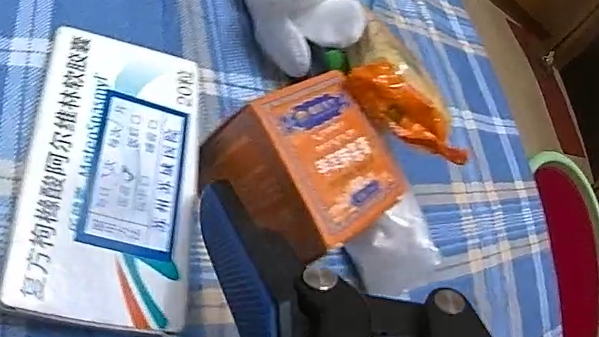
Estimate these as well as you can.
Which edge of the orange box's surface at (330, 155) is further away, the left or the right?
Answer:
The right edge.
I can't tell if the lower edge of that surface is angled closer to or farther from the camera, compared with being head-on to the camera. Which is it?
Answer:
Closer.
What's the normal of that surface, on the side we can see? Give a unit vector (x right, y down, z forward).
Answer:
[0.57, -0.39, -0.72]
